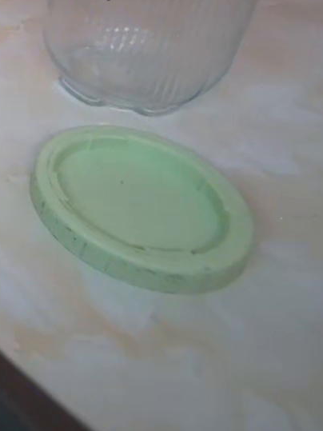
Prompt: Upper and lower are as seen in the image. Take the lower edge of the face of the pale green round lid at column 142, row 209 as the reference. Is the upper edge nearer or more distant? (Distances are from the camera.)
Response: more distant

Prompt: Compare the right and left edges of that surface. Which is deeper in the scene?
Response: the right edge

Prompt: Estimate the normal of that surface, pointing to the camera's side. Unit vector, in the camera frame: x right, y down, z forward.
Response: (0.28, -0.63, -0.72)

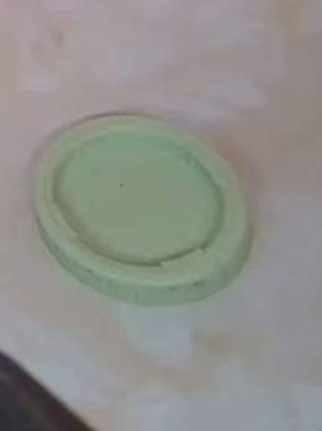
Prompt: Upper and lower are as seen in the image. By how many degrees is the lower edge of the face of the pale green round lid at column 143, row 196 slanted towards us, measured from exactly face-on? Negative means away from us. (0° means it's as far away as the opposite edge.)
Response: 33

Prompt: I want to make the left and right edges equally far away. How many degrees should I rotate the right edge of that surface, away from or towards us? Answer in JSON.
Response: {"turn": "away", "degrees": 4}

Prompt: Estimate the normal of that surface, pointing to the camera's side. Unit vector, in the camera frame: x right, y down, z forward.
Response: (-0.04, -0.53, -0.85)

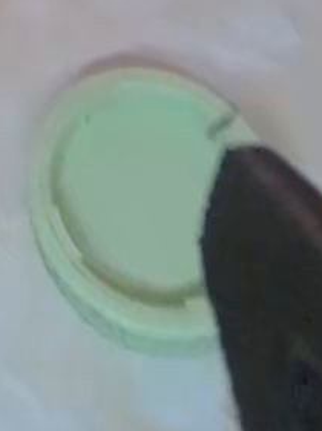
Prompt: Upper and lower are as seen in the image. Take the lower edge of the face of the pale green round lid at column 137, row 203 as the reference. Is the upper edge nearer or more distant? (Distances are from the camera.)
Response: more distant

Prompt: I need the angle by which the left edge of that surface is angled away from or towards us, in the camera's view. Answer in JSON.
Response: {"direction": "away", "degrees": 1}

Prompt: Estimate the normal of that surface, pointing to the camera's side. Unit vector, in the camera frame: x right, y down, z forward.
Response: (-0.01, -0.38, -0.92)

